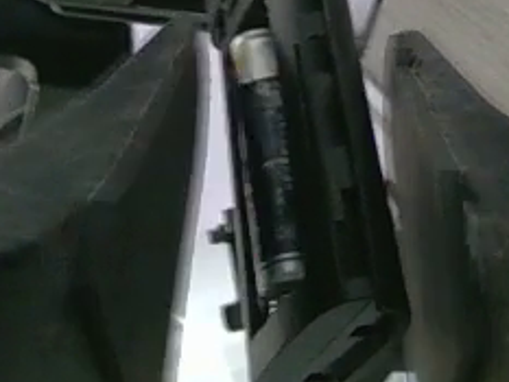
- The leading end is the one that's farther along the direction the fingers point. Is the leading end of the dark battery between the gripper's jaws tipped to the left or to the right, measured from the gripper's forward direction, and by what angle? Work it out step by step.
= Ends: upper [252, 31]; lower [284, 293]
Axis, lower to upper (right, down, forward): x=-0.11, y=-0.92, z=0.37
Fingers: x=0.03, y=-0.91, z=0.42
Result: to the left by 8°
